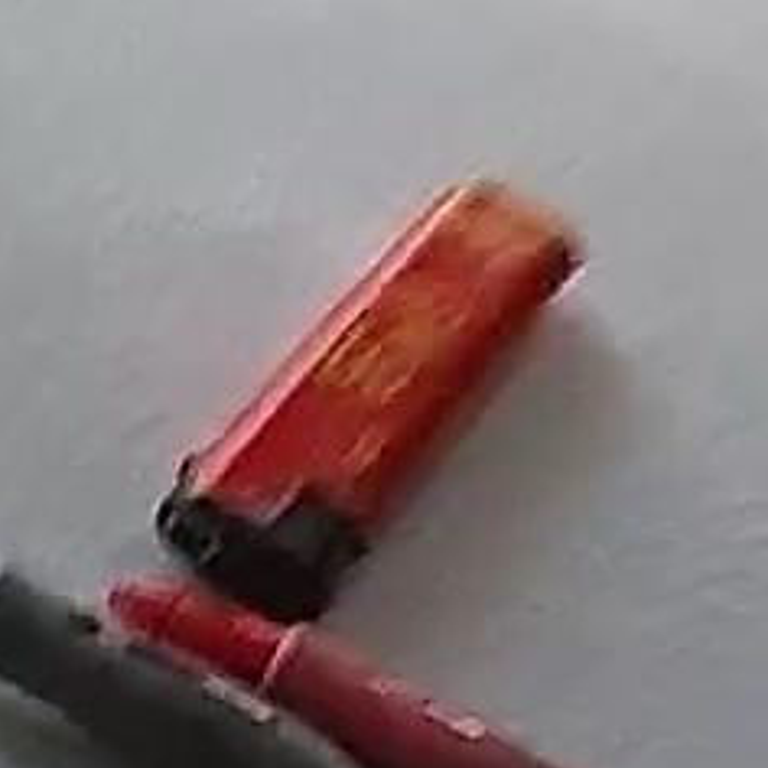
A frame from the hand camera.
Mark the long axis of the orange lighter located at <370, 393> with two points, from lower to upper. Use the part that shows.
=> <222, 600> and <521, 191>
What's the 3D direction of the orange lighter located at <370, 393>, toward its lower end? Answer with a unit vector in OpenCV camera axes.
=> x=-0.40, y=0.58, z=-0.71
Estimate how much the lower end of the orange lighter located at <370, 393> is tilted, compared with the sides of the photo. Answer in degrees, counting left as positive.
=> 36
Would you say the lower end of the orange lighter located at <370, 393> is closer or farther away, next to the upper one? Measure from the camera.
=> Closer.
